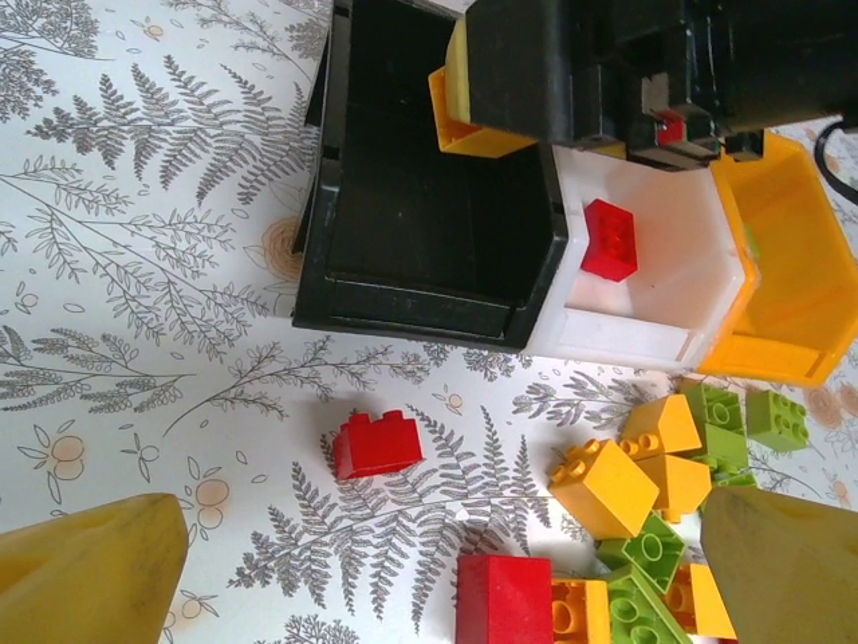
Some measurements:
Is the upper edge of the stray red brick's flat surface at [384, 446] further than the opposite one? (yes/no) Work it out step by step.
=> Normal (right, down, forward): x=0.33, y=-0.41, z=-0.85
Result: Yes.
